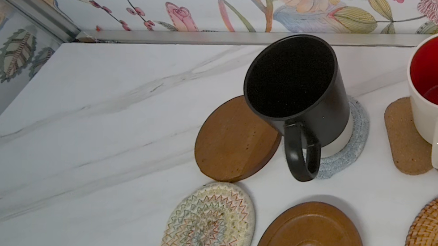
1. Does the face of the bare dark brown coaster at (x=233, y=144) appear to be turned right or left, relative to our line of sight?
left
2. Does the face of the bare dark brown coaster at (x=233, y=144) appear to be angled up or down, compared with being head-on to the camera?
up
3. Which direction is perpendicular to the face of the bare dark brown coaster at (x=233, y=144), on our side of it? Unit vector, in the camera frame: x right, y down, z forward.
(-0.55, -0.49, -0.68)
